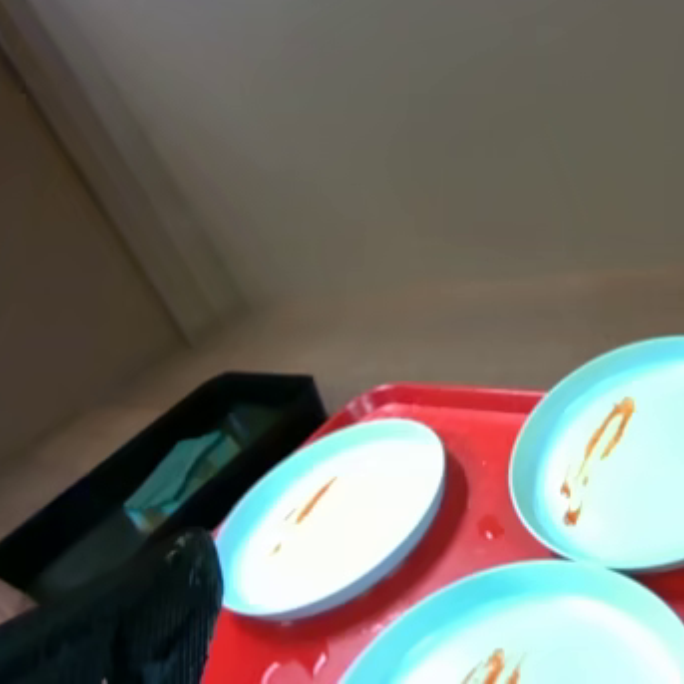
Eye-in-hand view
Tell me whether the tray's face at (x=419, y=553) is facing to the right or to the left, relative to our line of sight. Left.
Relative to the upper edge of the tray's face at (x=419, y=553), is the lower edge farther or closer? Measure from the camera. Closer.
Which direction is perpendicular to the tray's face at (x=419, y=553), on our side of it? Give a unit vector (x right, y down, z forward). x=-0.43, y=-0.82, z=-0.38
